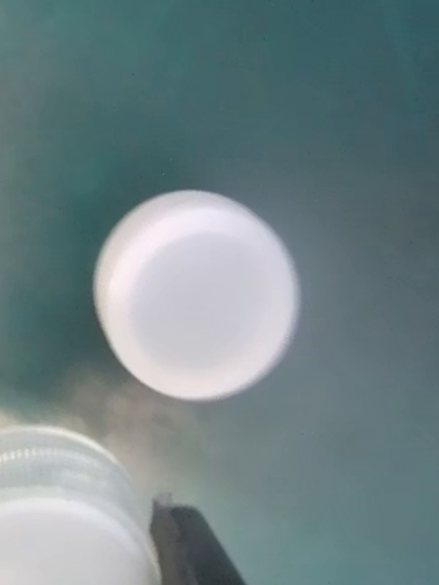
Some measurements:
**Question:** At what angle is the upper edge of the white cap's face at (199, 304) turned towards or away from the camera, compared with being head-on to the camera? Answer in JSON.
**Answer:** {"direction": "towards", "degrees": 19}

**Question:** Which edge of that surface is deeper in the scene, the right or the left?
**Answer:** The right edge.

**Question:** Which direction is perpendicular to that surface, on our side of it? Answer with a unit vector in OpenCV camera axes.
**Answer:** (0.30, 0.30, -0.91)

